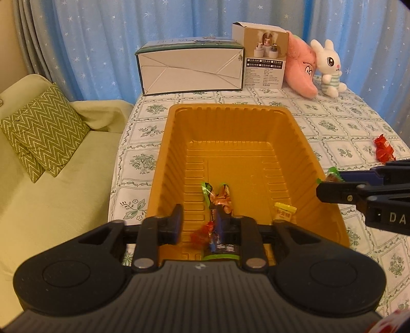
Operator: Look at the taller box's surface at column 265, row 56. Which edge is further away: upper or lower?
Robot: lower
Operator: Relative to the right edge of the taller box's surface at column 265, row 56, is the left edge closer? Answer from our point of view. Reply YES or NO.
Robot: YES
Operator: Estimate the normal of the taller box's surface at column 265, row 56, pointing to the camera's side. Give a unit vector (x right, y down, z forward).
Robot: x=0.08, y=0.72, z=-0.69
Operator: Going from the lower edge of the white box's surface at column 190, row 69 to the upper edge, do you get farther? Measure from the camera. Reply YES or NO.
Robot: NO
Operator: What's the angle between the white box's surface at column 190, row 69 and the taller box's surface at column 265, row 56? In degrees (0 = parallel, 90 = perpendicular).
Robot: 2 degrees
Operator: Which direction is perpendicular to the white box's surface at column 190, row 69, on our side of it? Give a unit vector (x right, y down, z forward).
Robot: x=0.09, y=0.70, z=-0.71
